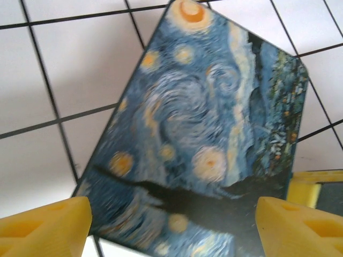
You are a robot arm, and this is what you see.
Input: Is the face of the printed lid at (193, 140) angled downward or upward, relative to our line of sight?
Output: up
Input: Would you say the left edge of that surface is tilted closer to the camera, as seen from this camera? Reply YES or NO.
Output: YES
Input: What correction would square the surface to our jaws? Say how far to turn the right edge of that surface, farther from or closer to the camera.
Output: turn it 15° closer to the camera
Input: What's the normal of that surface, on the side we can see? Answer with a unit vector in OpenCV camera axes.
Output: (0.26, -0.22, -0.94)
